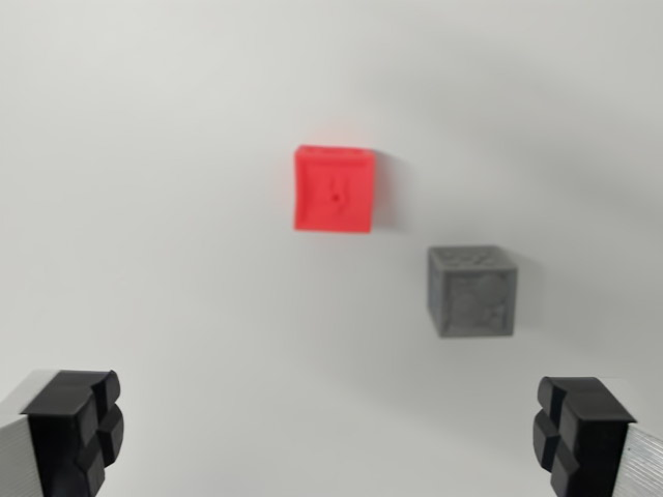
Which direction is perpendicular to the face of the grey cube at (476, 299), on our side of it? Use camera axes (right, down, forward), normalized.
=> (0.00, 0.22, -0.98)
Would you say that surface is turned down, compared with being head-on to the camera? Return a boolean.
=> True
